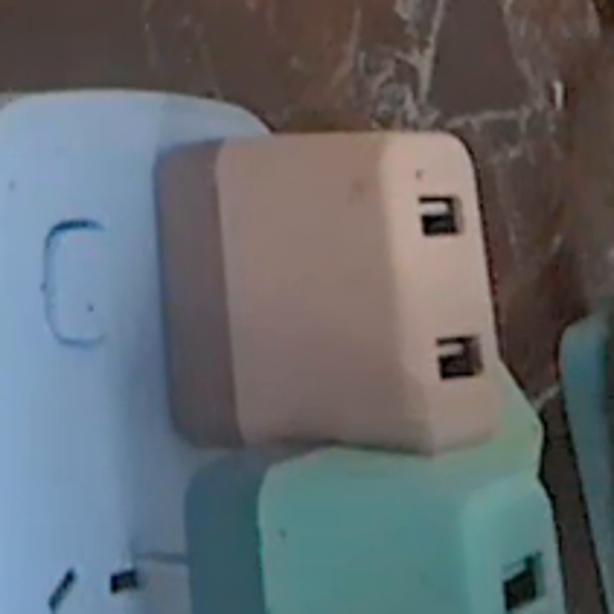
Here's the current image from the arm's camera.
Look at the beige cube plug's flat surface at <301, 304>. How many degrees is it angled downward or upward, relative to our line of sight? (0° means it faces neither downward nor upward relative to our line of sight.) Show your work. Normal (right, down, forward): x=-0.52, y=0.06, z=-0.85
Result: down by 4 degrees
